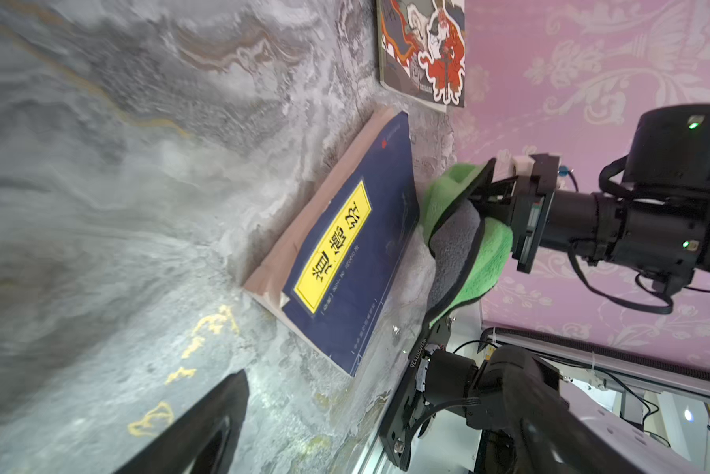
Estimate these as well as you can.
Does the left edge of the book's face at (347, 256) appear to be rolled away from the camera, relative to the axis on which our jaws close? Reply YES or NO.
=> NO
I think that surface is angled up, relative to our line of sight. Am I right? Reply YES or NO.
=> NO
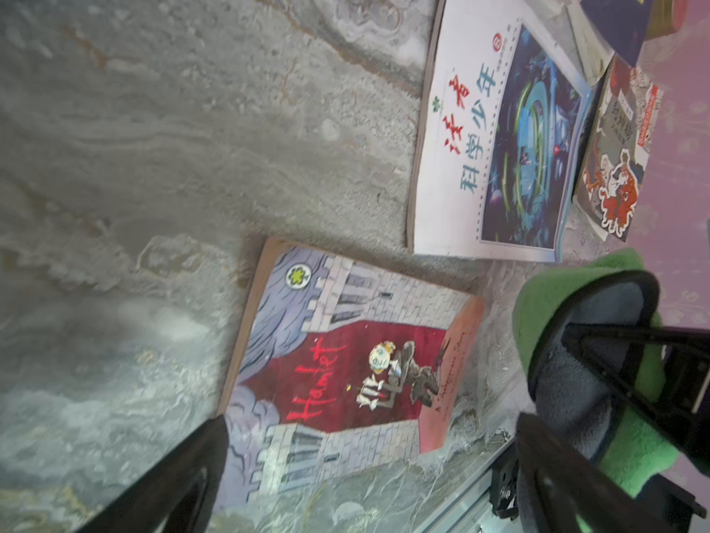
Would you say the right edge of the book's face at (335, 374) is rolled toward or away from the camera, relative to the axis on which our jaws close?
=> Away.
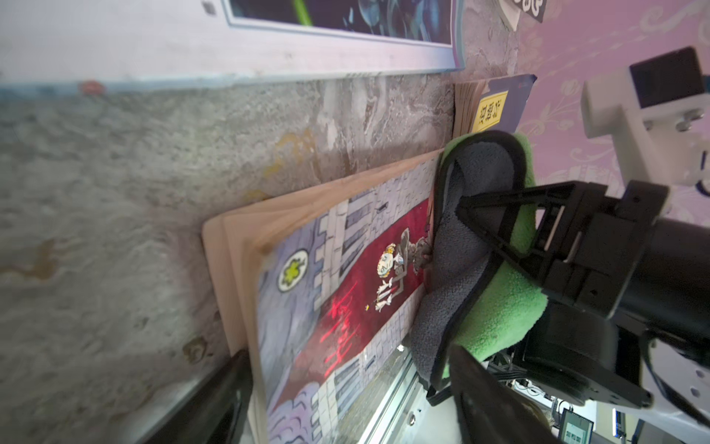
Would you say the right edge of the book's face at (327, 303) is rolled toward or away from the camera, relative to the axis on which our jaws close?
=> Away.
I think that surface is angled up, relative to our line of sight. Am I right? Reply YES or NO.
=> NO
